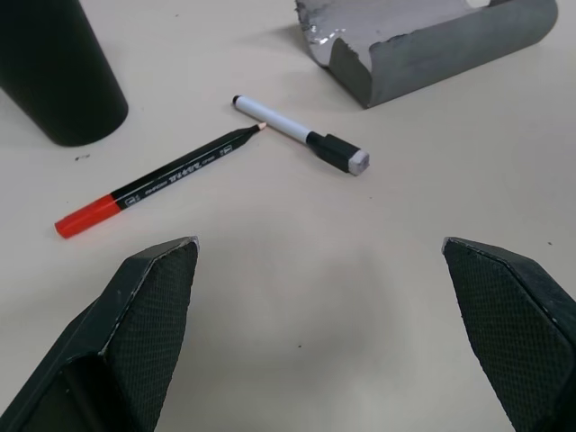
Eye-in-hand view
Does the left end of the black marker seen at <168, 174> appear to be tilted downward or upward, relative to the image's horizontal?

Downward.

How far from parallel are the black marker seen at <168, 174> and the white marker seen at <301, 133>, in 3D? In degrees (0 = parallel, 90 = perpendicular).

82°.

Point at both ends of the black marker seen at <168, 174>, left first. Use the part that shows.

<58, 233> and <265, 123>

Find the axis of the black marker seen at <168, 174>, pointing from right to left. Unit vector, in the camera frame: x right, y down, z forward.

x=-0.81, y=0.51, z=-0.29

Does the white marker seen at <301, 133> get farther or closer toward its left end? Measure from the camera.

Farther.

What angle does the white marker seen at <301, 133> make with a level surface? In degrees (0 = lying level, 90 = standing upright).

2°.

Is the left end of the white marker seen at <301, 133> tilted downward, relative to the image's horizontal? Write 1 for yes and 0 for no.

0

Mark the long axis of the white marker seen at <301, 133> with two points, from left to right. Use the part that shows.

<233, 98> and <367, 168>

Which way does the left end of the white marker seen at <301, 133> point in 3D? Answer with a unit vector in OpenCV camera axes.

x=-0.68, y=-0.49, z=0.54

